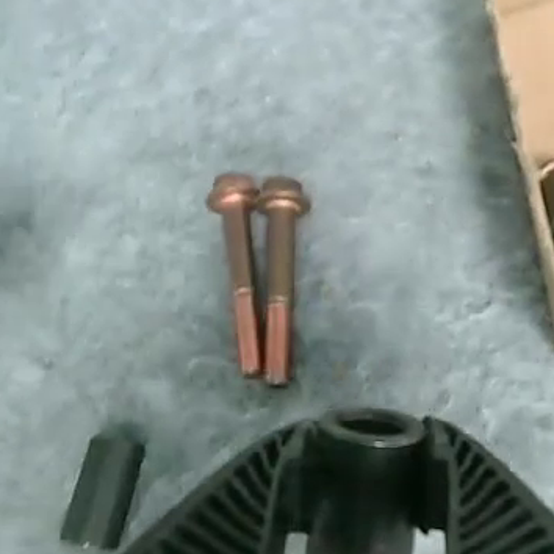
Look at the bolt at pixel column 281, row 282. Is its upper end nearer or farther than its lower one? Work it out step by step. Ends: upper column 284, row 177; lower column 277, row 385
Axis, lower to upper (right, down, forward): (0.04, -0.91, 0.41)
Result: farther
